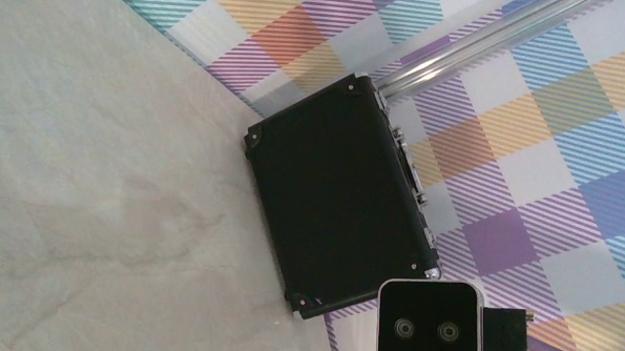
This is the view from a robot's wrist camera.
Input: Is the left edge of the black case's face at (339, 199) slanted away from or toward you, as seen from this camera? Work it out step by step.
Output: Normal (right, down, forward): [-0.42, -0.18, -0.89]
Result: away
